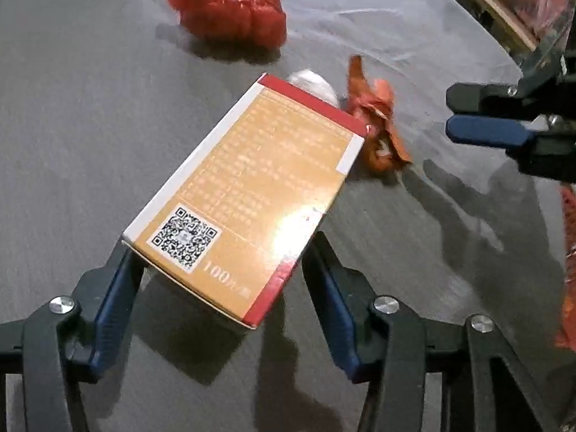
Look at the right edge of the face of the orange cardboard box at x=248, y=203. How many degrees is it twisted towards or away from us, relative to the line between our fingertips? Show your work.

Normal (right, down, forward): x=0.23, y=-0.36, z=-0.90
Line between the fingertips: x=0.98, y=-0.01, z=0.21
Result: Away by 2°

